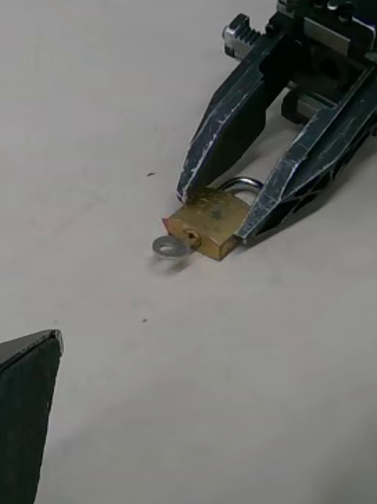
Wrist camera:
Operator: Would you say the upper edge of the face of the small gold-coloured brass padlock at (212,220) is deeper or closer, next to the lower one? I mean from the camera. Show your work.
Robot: Normal (right, down, forward): [0.05, -0.71, -0.70]
Result: Deeper.
